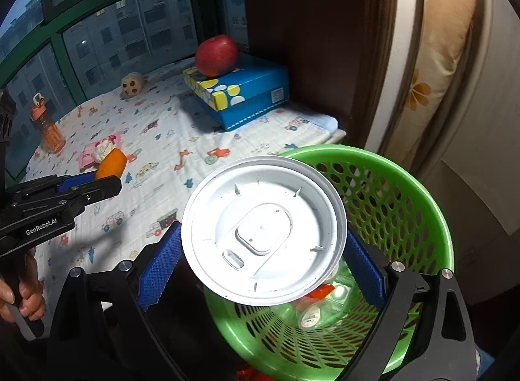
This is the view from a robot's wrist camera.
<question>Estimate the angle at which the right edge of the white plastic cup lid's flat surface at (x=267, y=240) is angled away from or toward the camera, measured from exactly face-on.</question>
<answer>2° away from the camera.</answer>
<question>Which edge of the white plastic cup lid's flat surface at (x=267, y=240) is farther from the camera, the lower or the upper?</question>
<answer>The upper edge.</answer>
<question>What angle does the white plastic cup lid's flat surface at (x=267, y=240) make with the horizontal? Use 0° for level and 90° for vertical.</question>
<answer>7°.</answer>
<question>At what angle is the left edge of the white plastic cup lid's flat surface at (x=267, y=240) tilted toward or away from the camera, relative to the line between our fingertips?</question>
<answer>0°.</answer>
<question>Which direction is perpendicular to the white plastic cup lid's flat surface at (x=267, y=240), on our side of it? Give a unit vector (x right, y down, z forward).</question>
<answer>[0.00, -0.53, -0.85]</answer>
